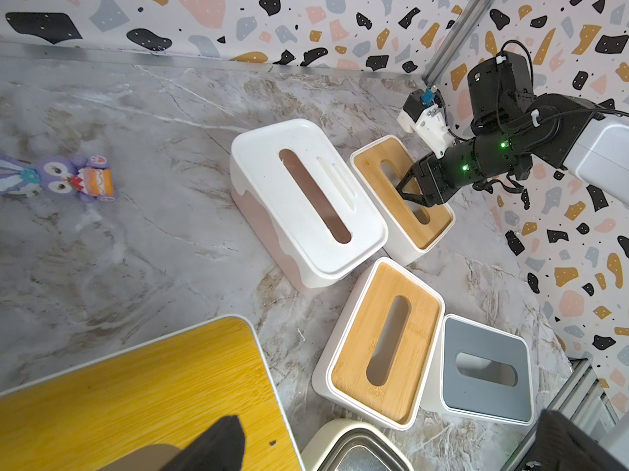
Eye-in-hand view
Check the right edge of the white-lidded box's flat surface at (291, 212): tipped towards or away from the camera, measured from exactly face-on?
away

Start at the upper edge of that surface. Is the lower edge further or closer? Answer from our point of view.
closer

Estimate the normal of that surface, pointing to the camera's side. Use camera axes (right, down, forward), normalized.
(0.28, -0.40, -0.87)

